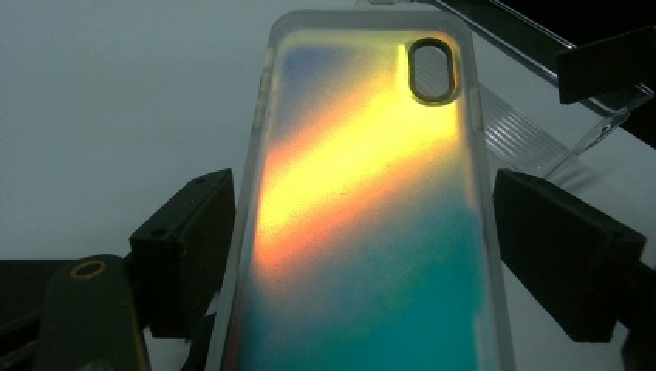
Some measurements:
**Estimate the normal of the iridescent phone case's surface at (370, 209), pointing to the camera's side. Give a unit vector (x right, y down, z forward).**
[-0.08, -0.32, -0.94]

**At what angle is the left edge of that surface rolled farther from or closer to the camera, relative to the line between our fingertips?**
4° farther.

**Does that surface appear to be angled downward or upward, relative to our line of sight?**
Up.

